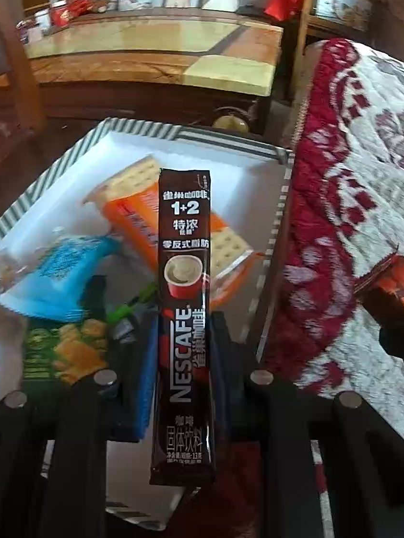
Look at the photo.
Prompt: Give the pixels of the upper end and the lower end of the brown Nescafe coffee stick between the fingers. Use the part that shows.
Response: column 182, row 169 and column 184, row 485

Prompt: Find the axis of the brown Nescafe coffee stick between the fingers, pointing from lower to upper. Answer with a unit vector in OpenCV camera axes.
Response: [-0.03, -0.92, 0.40]

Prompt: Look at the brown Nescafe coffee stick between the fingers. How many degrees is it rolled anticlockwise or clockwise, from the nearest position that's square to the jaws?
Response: 0 deg.

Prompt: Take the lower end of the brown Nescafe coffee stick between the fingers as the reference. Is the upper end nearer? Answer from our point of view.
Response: No.

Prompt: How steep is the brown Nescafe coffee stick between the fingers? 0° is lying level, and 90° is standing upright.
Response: 8 deg.

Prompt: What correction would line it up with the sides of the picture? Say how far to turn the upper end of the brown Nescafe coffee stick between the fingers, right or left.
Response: 0 deg.

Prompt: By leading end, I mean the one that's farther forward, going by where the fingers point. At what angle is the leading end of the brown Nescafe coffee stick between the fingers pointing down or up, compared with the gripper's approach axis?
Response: Up by 46 deg.

